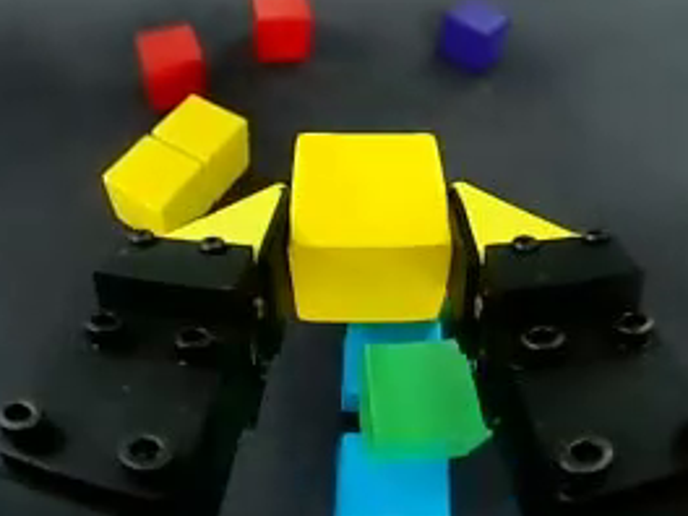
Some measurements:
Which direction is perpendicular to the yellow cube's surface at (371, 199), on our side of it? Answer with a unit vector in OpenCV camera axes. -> x=0.01, y=-0.57, z=-0.82
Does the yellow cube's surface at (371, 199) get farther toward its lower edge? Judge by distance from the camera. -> no
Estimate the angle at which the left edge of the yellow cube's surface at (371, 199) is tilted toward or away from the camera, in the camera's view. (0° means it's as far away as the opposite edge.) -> toward by 3 degrees
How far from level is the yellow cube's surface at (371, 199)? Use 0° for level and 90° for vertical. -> 5 degrees
